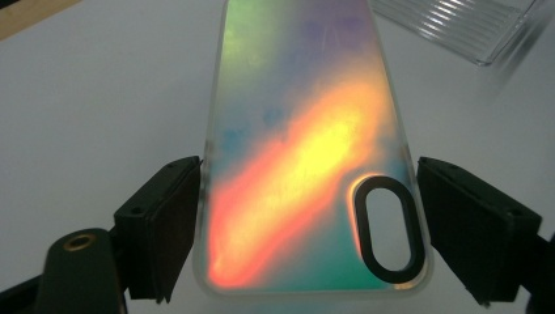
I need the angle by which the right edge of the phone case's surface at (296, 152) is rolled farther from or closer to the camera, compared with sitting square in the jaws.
Closer by 1 deg
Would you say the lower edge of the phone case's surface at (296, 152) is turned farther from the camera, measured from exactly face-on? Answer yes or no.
No
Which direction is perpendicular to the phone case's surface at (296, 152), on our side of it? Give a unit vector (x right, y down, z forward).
(-0.02, -0.46, -0.89)
